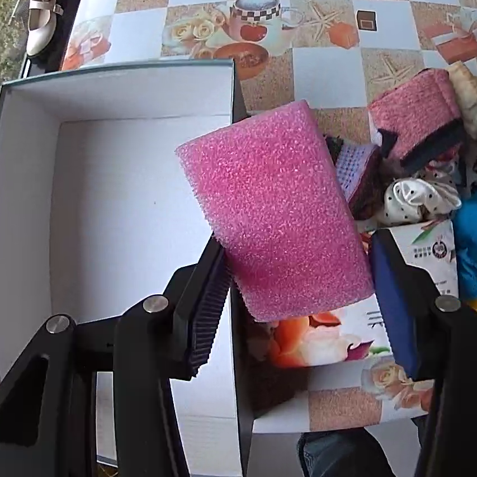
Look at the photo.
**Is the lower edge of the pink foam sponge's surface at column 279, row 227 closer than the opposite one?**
No.

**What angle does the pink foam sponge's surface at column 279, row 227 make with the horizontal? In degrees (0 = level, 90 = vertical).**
21 degrees.

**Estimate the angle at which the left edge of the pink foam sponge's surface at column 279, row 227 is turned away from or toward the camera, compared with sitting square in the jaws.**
Away from the camera by 1 degree.

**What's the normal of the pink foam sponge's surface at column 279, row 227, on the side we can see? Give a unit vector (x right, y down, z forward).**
[-0.17, 0.37, -0.91]

